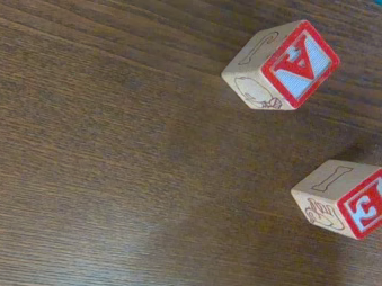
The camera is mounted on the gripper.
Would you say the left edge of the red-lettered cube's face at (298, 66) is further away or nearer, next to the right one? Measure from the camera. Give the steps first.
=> Normal (right, down, forward): [0.47, 0.13, -0.87]
Result: nearer
